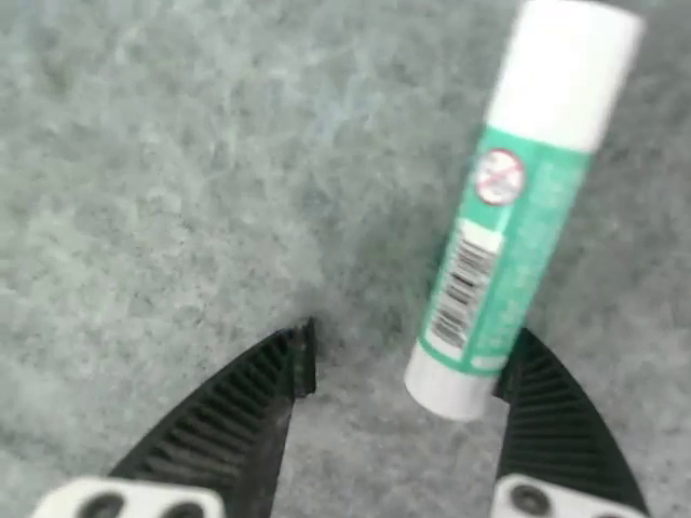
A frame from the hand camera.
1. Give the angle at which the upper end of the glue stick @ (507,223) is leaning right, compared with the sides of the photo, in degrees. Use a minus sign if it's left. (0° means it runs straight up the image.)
19
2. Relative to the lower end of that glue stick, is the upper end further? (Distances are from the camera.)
no
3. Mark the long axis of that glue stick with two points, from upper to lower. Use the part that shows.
(585,1) and (439,415)
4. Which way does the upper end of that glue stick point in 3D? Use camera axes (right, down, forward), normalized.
(0.21, -0.91, -0.36)
